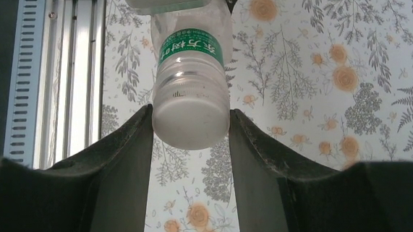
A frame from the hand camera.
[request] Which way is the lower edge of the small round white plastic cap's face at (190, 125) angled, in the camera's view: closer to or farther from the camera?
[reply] farther
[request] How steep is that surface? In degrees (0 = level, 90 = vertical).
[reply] 49 degrees
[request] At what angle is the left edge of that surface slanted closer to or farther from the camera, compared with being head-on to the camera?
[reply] 2 degrees closer
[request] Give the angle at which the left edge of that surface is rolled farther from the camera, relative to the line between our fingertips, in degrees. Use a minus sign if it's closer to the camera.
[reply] -2
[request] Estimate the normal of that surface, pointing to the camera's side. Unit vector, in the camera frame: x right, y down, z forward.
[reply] (0.06, 0.70, -0.71)
